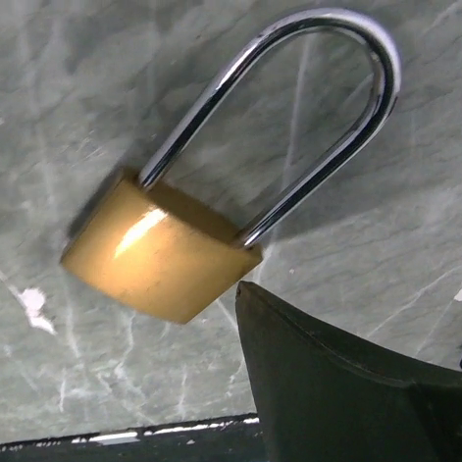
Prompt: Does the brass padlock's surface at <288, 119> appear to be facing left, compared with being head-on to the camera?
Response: No

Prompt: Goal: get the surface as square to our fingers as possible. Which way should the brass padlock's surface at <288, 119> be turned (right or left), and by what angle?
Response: Turn it right by 5°

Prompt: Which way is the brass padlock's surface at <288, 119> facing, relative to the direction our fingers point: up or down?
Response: Up

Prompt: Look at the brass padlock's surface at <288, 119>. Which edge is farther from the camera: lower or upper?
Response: Lower

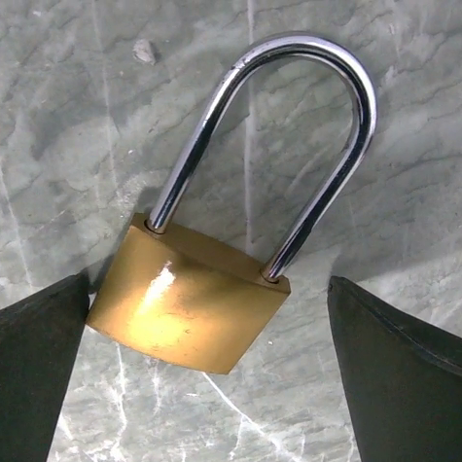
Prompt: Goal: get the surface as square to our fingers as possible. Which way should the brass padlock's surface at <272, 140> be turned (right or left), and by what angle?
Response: Turn it left by 1°

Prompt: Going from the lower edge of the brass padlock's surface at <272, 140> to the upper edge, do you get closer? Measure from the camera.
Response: Yes

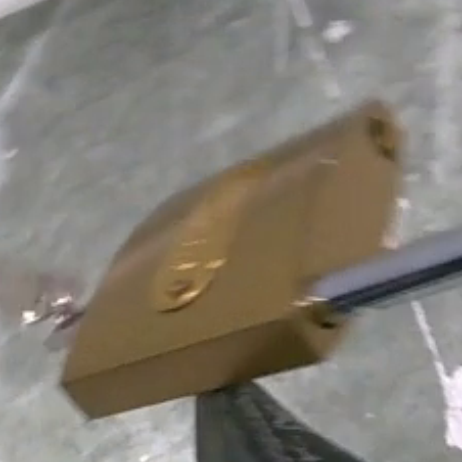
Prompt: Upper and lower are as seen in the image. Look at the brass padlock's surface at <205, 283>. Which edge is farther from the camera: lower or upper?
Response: Upper

